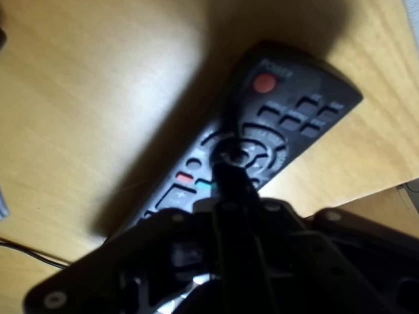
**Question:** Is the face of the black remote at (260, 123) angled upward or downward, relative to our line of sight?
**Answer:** downward

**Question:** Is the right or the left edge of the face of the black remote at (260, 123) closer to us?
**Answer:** the left edge

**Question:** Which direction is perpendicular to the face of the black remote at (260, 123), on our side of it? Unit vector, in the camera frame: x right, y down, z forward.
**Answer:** (0.08, 0.72, -0.69)

